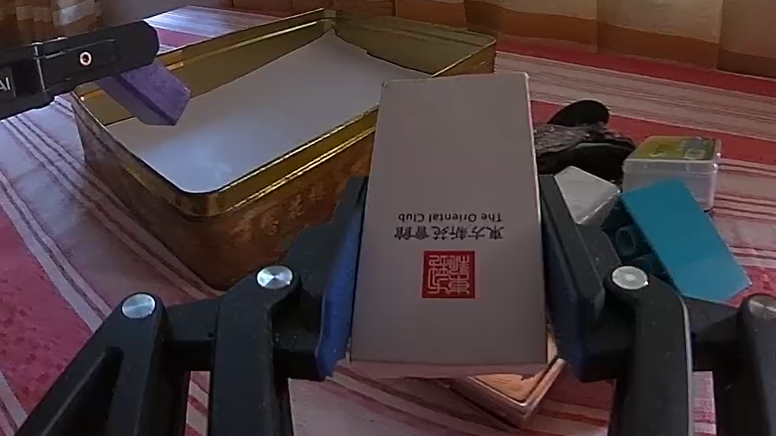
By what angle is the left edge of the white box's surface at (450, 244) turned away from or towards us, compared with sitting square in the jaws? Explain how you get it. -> Normal (right, down, forward): [-0.17, -0.38, -0.91]
Line between the fingertips: [0.99, 0.02, -0.12]
Result: away by 4°
